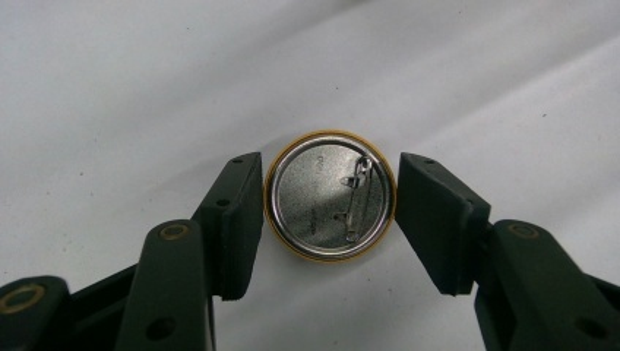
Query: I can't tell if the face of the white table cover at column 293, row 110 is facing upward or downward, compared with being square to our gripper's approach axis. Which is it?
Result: upward
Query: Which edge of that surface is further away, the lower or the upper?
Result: the upper edge
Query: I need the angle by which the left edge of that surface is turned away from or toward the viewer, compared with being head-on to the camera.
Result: 0 deg
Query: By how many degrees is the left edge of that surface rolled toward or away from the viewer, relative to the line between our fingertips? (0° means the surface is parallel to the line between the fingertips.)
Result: 3 deg toward the viewer
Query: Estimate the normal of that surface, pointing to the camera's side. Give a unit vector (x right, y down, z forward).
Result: x=0.05, y=-0.10, z=-0.99
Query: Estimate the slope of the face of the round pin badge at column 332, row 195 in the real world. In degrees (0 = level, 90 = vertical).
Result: 5 deg
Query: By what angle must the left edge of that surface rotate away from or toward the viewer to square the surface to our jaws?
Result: turn it 1 deg away from the viewer
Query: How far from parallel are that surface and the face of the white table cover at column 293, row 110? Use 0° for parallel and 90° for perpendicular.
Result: 5 deg
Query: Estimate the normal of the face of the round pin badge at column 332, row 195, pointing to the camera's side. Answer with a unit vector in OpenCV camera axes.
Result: x=0.02, y=-0.03, z=-1.00
